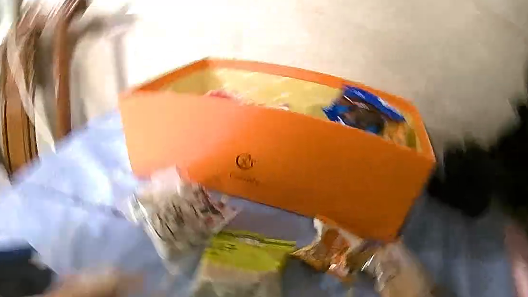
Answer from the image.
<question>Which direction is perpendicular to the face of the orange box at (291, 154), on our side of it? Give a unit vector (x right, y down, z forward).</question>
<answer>x=-0.31, y=0.43, z=-0.85</answer>
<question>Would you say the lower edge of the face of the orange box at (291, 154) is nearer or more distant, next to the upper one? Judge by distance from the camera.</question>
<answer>More distant</answer>
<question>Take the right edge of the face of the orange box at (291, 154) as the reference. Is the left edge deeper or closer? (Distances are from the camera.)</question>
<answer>Deeper</answer>
